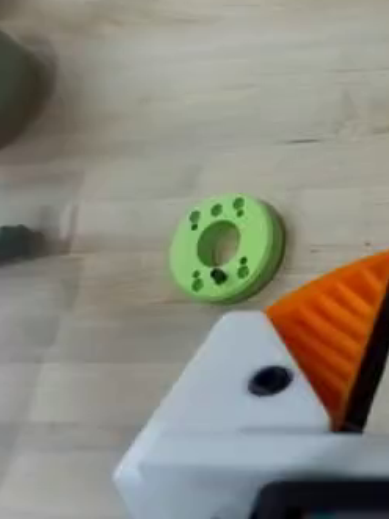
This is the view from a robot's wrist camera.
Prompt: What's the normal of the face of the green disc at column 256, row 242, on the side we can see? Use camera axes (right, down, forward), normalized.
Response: (-0.62, -0.26, -0.74)

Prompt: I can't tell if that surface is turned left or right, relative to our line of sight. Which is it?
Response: left

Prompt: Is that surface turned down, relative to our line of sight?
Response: no

